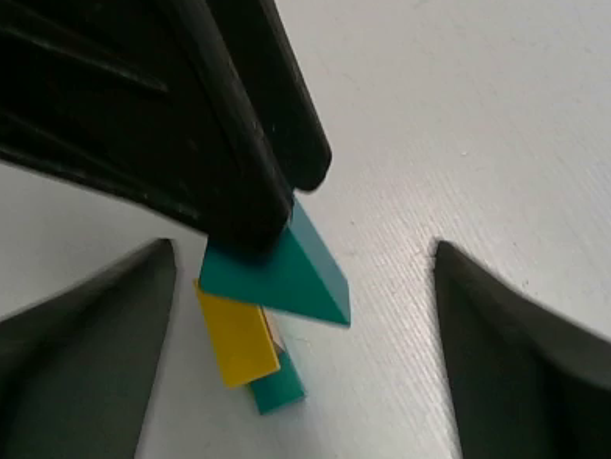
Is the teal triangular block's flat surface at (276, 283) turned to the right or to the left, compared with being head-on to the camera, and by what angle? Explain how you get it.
Normal (right, down, forward): [-0.06, 0.31, -0.95]
Result: Left by 7°.
